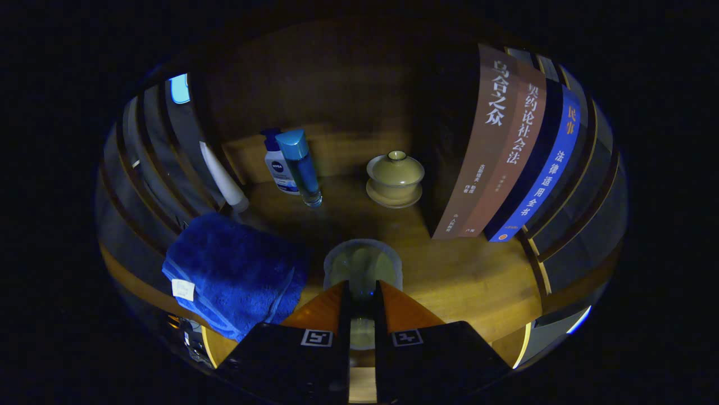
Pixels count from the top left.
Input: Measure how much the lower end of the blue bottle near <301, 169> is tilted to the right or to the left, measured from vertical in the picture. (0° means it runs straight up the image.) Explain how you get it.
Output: Ends: lower <316, 206>; upper <288, 131>
Result: to the right by 20 degrees
